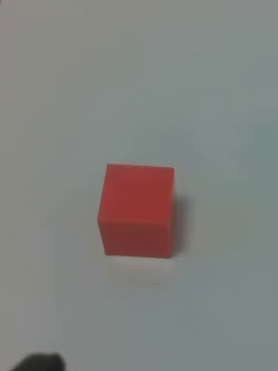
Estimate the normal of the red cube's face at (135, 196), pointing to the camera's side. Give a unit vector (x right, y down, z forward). (-0.05, -0.60, -0.80)
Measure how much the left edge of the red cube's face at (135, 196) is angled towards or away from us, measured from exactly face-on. 4 deg away from us
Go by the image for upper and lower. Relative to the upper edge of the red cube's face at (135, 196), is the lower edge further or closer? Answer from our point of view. Closer
